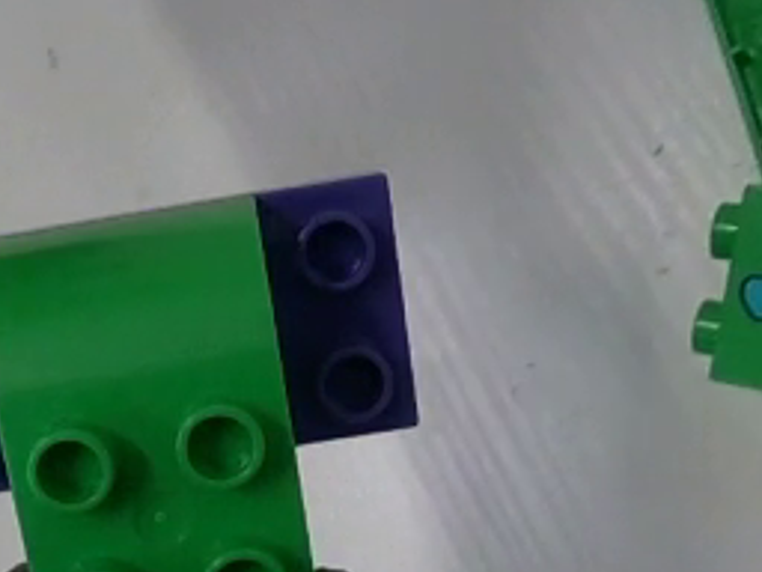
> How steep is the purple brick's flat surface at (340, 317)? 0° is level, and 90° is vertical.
38°
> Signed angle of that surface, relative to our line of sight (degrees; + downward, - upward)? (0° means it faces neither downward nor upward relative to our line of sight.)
6
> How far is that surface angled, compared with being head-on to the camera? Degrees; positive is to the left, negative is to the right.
-8
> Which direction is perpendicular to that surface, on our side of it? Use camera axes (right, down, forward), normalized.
x=0.17, y=0.08, z=-0.98
